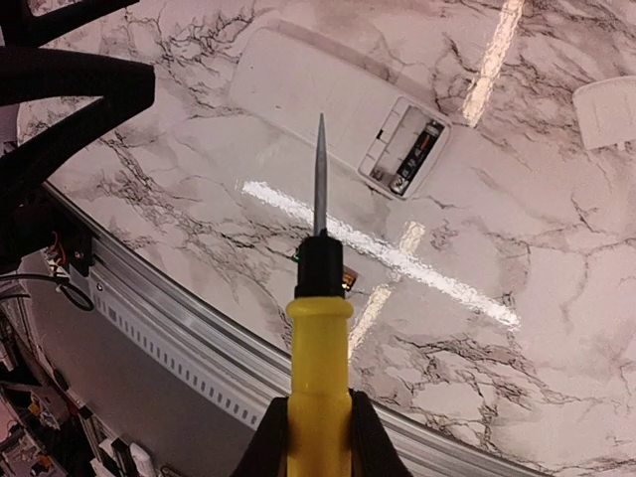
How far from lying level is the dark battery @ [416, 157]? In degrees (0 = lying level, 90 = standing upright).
2 degrees

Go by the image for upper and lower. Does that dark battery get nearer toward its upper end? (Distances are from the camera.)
yep

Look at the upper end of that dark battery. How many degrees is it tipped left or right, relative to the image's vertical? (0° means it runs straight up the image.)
right by 32 degrees

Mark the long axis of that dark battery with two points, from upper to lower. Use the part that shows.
[437, 122] and [394, 192]

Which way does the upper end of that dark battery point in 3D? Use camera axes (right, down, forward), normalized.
(0.44, -0.76, -0.48)

